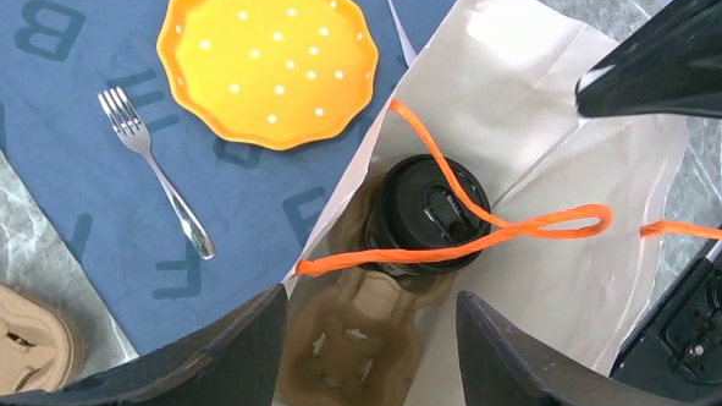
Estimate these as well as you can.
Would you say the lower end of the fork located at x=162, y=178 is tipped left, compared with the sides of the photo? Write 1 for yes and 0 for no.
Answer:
0
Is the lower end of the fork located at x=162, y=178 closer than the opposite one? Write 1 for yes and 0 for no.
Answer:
1
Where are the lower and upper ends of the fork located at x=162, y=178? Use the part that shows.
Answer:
x=211, y=257 and x=106, y=90
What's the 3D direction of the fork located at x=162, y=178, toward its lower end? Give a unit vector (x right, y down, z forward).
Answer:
[0.55, 0.82, -0.15]
